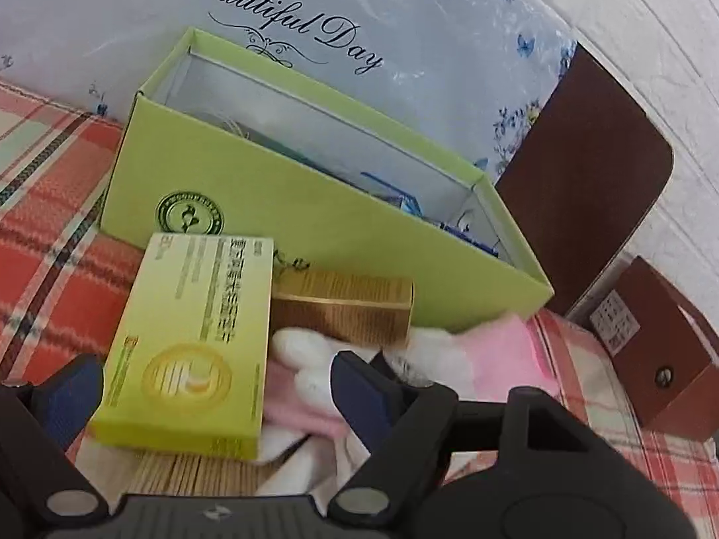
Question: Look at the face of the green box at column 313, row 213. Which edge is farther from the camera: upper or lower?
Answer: Lower

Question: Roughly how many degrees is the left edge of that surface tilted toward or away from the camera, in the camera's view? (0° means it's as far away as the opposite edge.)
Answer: 2° toward

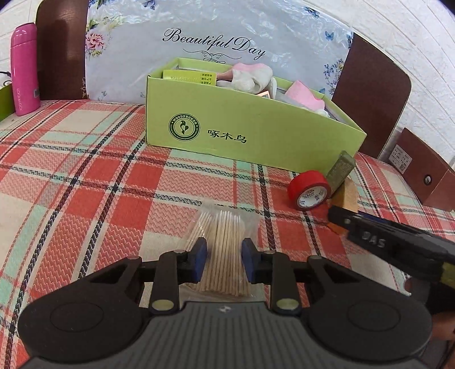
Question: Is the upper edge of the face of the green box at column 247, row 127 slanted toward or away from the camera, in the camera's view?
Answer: Toward

